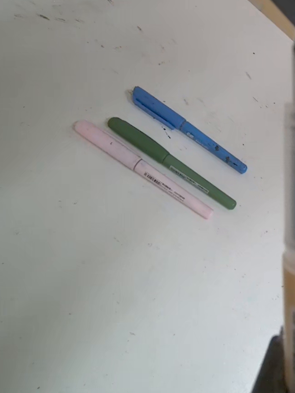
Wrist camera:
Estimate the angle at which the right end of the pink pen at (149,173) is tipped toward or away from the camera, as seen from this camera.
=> 13° toward.
